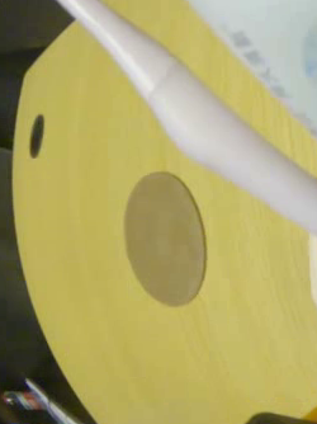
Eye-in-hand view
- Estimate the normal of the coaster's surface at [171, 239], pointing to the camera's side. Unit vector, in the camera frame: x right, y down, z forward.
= [-0.79, -0.07, -0.61]
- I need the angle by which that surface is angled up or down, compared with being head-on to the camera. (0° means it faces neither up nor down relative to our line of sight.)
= 0°
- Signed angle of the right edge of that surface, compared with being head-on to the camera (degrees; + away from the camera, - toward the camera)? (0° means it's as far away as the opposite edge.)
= -51
